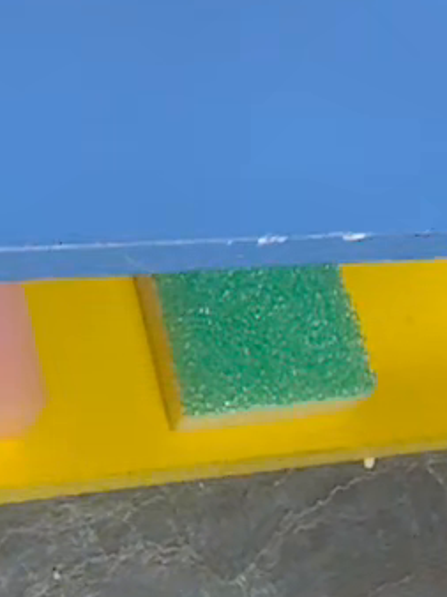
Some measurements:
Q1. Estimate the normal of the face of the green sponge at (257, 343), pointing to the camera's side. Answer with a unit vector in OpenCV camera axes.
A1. [0.32, -0.46, -0.83]

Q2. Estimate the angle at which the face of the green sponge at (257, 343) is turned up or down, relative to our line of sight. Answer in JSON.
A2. {"direction": "up", "degrees": 27}

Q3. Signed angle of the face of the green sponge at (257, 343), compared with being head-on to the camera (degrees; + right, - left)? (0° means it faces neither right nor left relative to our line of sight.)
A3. 22

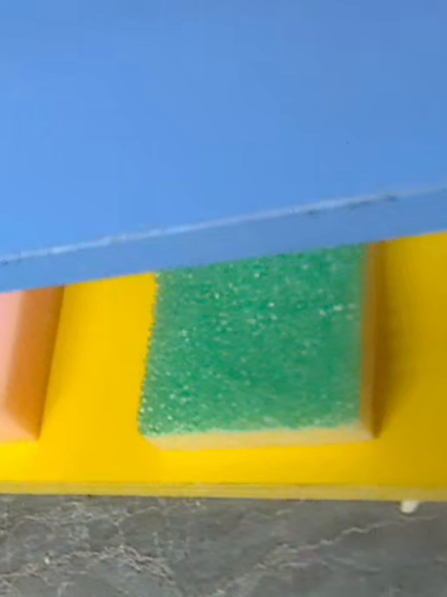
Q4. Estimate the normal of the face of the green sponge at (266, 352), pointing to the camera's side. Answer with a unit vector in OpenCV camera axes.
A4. [-0.33, -0.47, -0.82]

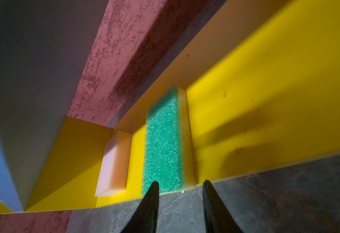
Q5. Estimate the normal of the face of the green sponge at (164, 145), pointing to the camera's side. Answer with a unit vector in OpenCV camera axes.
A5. [-0.77, -0.29, -0.57]

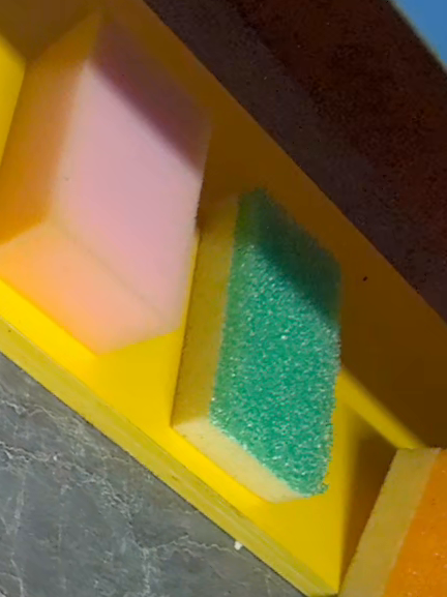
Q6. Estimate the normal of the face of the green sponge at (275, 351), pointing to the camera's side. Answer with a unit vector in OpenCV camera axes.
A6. [0.85, -0.31, -0.42]

